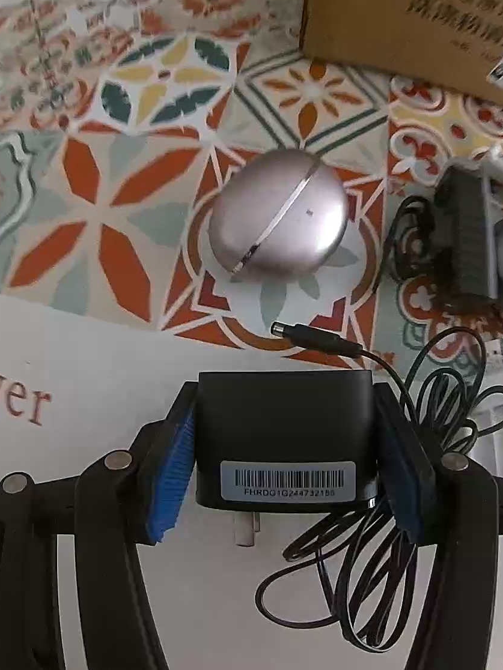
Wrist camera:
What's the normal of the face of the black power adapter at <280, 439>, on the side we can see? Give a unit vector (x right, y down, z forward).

[-0.17, -0.22, -0.96]

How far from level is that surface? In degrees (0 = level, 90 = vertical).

10 deg

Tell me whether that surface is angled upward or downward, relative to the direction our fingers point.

Up

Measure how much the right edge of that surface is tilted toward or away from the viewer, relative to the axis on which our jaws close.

Toward by 6 deg

